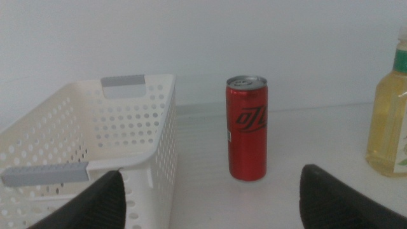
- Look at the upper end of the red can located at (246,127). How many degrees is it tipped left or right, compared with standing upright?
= right by 1°
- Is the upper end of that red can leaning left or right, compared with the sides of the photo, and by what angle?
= left by 2°
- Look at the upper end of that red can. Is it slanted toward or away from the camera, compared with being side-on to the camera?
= toward the camera
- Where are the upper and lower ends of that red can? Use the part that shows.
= (245,75) and (248,180)
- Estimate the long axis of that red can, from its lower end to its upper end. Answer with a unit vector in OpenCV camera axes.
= (-0.09, -0.91, -0.41)
